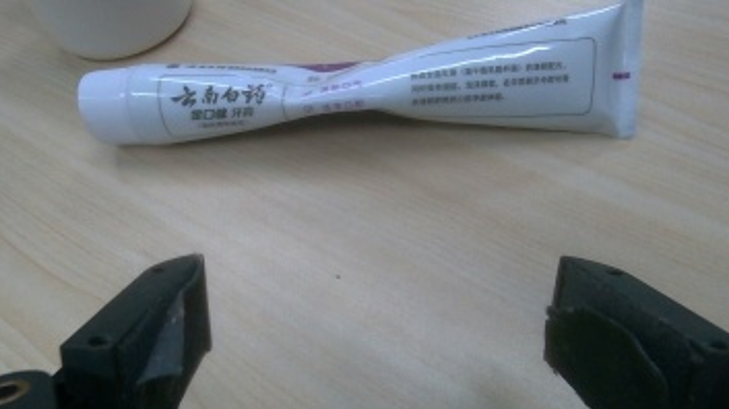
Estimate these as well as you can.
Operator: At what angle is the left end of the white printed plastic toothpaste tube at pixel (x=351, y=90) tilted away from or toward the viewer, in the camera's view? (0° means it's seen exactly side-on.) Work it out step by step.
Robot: Ends: left (x=80, y=110); right (x=642, y=70)
Axis, right to left (right, down, forward): x=-1.00, y=0.05, z=-0.01
Result: 0 deg.
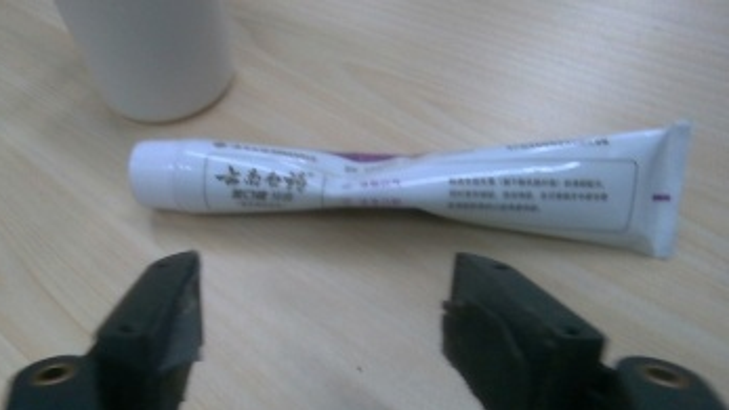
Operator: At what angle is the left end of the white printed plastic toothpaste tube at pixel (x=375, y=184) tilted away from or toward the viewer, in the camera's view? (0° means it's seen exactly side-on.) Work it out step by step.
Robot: Ends: left (x=129, y=177); right (x=681, y=193)
Axis, right to left (right, down, forward): x=-1.00, y=-0.04, z=-0.04
Result: Toward by 5 deg.
